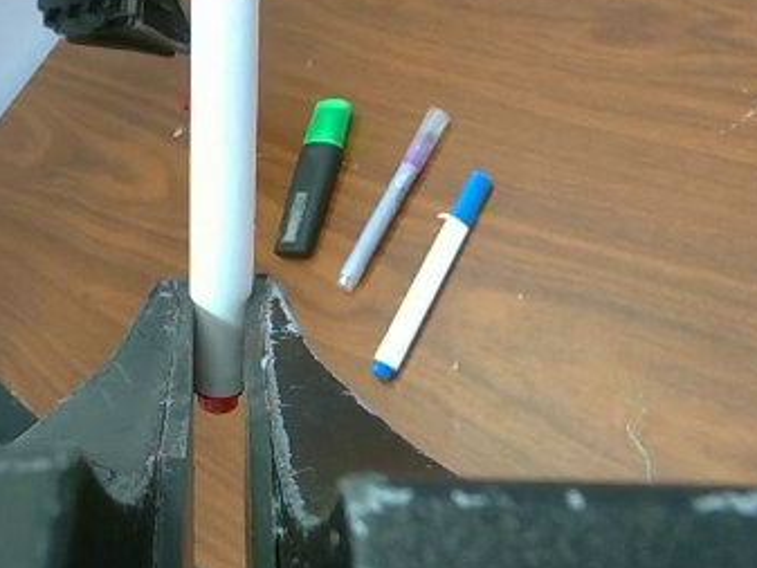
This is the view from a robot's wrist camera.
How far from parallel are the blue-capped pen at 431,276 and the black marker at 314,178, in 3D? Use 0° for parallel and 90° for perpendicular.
15 deg

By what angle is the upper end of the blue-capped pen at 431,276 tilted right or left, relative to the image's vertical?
Right by 28 deg

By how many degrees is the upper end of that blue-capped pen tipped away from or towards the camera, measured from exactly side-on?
Away from the camera by 16 deg

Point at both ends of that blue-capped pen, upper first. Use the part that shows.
485,174 and 377,377

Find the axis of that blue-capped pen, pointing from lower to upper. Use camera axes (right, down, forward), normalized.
(0.47, -0.85, 0.23)

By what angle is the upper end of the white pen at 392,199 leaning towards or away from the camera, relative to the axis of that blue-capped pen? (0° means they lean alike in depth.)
0 deg

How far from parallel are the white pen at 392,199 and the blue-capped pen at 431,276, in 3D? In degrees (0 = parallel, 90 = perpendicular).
0 deg

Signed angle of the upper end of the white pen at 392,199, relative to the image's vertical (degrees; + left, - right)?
-29

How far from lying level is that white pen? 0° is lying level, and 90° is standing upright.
0 deg

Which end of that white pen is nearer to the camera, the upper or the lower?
The lower end

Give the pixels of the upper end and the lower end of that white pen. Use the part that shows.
442,110 and 342,287

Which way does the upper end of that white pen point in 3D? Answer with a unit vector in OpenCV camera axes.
(0.47, -0.85, 0.23)

